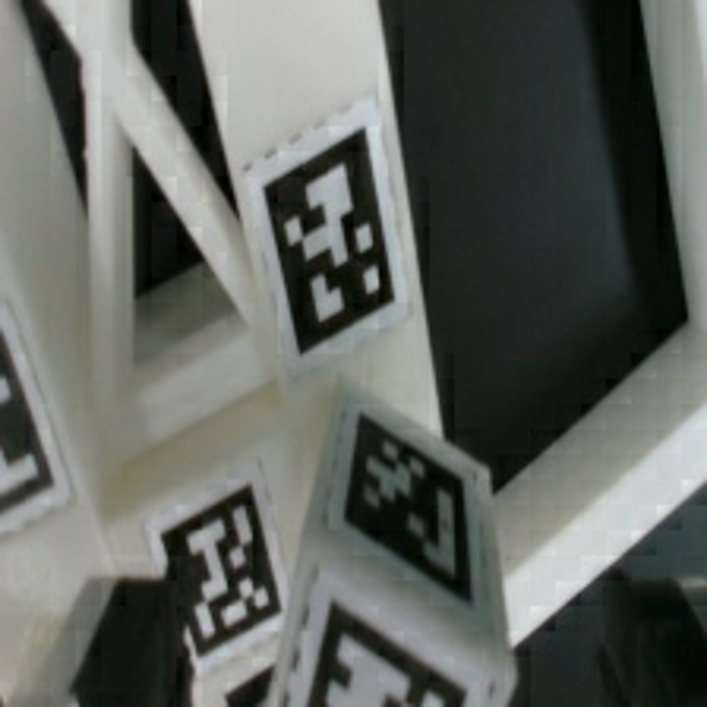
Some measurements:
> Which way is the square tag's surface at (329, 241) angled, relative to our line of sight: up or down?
Down.
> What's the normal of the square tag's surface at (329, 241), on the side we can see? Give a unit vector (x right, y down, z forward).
x=0.07, y=0.38, z=-0.92
